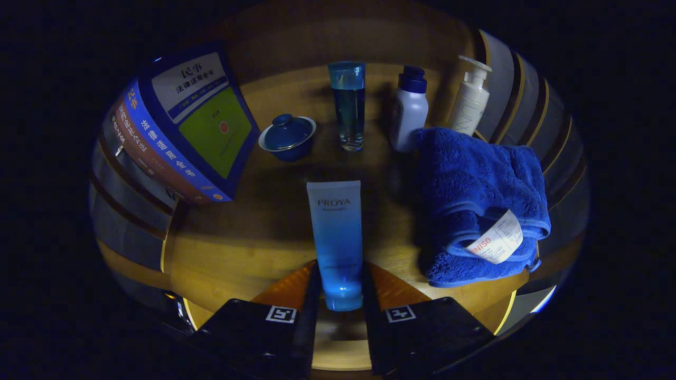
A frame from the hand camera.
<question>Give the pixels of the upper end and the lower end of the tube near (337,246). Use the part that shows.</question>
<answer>(329,180) and (345,311)</answer>
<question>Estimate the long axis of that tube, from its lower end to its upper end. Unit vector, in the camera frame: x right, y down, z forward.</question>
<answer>[-0.09, -0.99, -0.07]</answer>
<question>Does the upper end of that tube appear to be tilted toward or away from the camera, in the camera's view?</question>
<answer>Toward the camera.</answer>
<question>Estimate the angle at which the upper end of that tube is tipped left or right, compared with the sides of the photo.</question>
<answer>Left by 7 degrees.</answer>
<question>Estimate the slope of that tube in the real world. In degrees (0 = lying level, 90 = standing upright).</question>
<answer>37 degrees.</answer>
